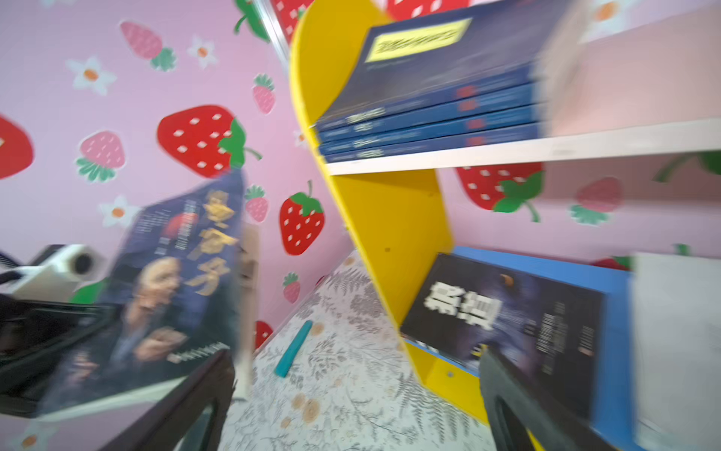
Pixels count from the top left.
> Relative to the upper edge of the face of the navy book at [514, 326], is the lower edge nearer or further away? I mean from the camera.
Nearer
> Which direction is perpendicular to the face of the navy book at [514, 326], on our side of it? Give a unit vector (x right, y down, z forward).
x=-0.37, y=-0.78, z=-0.51
